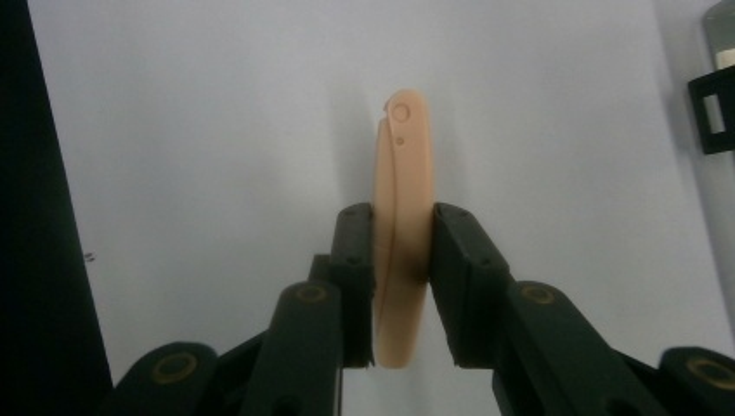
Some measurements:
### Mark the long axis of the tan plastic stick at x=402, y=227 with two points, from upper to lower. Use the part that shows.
x=407, y=90 and x=397, y=367

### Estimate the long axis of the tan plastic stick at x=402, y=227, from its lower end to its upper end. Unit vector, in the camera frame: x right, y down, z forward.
(0.02, -0.99, -0.15)

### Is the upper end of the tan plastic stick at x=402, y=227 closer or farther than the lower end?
closer

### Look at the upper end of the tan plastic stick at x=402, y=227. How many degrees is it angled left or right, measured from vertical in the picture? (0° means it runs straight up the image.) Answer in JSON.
{"direction": "right", "degrees": 2}

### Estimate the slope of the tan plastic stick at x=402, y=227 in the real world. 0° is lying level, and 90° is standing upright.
10 degrees

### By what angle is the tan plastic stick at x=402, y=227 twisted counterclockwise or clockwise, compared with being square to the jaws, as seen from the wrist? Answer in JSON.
{"direction": "clockwise", "degrees": 1}

